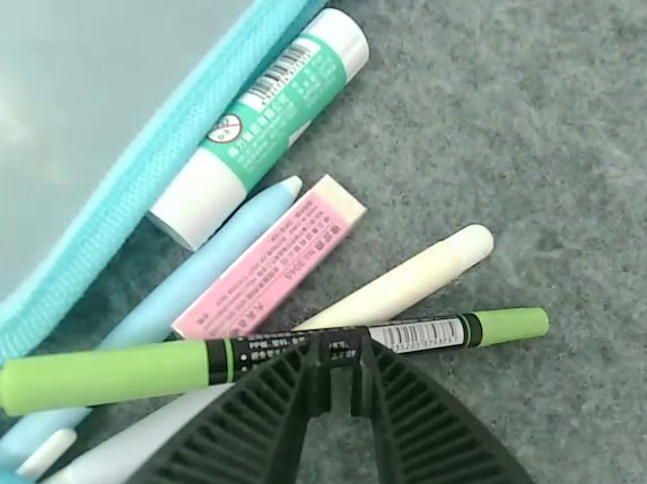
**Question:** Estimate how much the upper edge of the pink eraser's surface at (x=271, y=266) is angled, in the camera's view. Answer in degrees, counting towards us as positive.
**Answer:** -12

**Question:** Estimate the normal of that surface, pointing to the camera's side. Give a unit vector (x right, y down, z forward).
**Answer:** x=0.16, y=-0.25, z=-0.96

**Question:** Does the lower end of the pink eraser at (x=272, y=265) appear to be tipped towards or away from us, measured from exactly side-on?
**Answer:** towards

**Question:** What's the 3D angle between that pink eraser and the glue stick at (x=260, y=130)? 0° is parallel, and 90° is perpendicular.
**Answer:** 6 deg

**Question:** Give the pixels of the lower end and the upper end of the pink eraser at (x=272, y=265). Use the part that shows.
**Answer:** (x=193, y=347) and (x=347, y=189)

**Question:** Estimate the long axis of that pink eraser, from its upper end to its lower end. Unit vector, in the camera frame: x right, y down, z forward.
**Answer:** x=-0.66, y=0.70, z=-0.29

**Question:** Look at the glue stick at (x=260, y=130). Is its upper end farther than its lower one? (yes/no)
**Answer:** yes

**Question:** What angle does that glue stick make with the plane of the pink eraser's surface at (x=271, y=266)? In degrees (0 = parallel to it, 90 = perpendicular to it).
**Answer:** 0 deg

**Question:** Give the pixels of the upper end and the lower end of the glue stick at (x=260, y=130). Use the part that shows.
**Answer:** (x=356, y=22) and (x=166, y=234)

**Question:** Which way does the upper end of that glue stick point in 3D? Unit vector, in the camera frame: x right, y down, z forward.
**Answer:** x=0.58, y=-0.76, z=0.29

